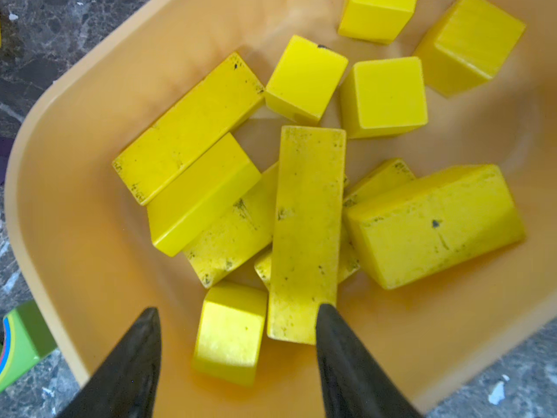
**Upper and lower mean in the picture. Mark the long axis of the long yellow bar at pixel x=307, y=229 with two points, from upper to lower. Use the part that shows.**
x=317, y=127 and x=295, y=344

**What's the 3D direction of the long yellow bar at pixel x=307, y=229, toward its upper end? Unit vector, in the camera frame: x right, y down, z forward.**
x=0.13, y=-0.99, z=-0.10

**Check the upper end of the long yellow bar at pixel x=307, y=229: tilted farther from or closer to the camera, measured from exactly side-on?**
closer

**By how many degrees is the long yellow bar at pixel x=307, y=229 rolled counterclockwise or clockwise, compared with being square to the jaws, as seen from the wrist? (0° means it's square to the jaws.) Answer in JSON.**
{"direction": "CW", "degrees": 8}

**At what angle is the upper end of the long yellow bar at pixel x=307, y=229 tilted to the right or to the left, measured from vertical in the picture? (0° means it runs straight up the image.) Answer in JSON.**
{"direction": "right", "degrees": 6}

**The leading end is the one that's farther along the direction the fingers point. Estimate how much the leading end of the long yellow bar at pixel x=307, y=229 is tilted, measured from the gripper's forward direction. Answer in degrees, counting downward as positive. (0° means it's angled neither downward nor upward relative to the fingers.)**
-61

